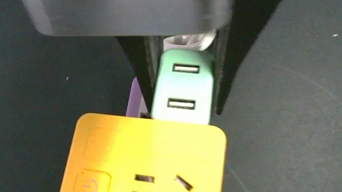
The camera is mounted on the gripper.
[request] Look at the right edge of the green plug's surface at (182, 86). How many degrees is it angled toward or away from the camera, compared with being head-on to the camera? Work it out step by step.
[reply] Normal (right, down, forward): x=-0.05, y=-0.40, z=-0.92
Result: toward by 1 deg
